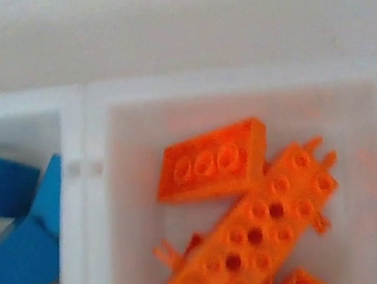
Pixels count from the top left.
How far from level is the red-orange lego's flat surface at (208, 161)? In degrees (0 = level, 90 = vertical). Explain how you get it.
Normal (right, down, forward): [-0.64, -0.15, -0.75]
Up: [-0.21, -0.21, -0.95]
Result: 27 degrees
